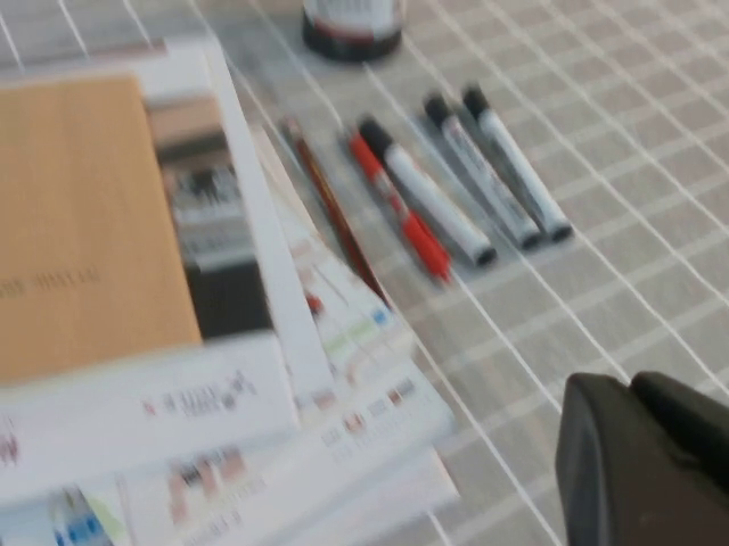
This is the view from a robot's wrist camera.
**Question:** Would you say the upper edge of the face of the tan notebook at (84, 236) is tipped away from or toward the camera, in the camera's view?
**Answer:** Away

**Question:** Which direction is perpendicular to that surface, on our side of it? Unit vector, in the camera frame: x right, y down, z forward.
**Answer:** x=0.15, y=-0.58, z=-0.80

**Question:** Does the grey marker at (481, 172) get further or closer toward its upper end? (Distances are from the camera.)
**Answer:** Further

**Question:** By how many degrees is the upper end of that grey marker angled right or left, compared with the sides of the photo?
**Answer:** 35 degrees left

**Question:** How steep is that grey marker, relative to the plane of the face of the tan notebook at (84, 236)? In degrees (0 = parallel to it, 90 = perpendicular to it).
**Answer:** 2 degrees

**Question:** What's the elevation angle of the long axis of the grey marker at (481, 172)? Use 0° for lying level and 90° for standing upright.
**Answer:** 1 degree

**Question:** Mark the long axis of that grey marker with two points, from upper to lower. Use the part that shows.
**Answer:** (429, 97) and (533, 246)

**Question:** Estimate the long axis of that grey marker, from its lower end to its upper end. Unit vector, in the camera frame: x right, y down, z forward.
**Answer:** x=-0.39, y=-0.76, z=0.52

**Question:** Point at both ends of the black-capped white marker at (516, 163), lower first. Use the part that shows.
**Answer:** (563, 240) and (468, 86)

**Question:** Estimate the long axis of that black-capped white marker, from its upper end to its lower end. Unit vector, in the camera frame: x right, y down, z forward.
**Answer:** x=0.33, y=0.79, z=-0.52

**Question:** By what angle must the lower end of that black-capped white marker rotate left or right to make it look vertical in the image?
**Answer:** Turn it 32 degrees left

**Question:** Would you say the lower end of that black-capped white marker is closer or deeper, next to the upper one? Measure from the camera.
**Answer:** Closer

